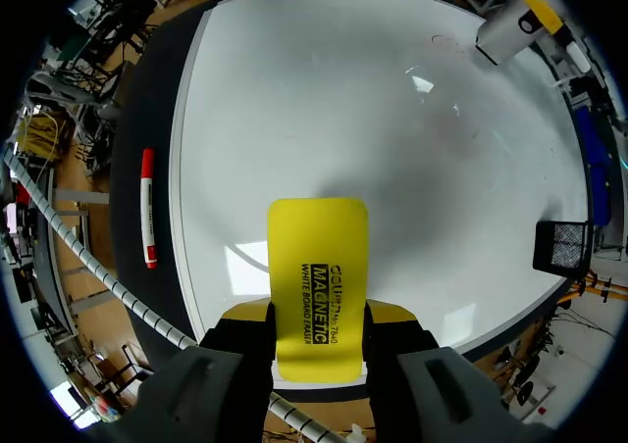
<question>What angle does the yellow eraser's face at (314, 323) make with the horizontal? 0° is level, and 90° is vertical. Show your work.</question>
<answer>Normal (right, down, forward): [-0.01, -0.03, -1.00]
Up: [-0.04, 0.04, -1.00]
Result: 4 degrees</answer>
